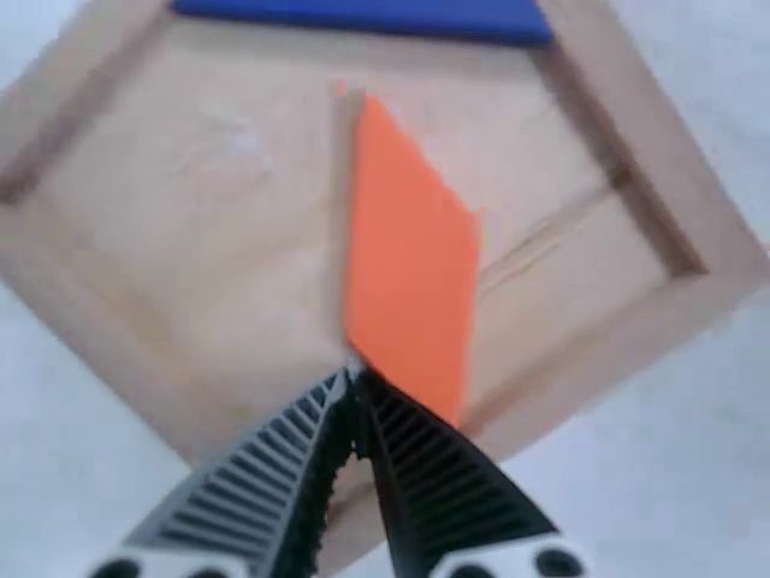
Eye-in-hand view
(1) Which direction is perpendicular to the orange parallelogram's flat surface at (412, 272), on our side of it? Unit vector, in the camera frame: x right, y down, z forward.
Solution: (-0.05, 0.27, -0.96)
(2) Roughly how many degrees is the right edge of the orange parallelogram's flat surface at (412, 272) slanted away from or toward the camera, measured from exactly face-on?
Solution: 0 deg
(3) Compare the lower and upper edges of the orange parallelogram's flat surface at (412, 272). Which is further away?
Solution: lower
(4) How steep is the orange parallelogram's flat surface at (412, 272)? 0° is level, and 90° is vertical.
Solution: 1 deg
